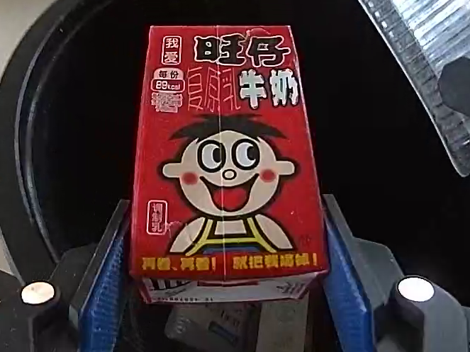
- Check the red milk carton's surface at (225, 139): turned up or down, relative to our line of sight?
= up
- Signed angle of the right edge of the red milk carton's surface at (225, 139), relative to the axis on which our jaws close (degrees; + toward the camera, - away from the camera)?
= -2
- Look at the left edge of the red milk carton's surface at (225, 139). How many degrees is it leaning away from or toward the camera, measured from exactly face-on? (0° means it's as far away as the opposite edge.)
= toward the camera by 3 degrees
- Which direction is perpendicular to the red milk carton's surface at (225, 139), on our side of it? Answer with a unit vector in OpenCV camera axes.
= x=0.06, y=-0.45, z=-0.89
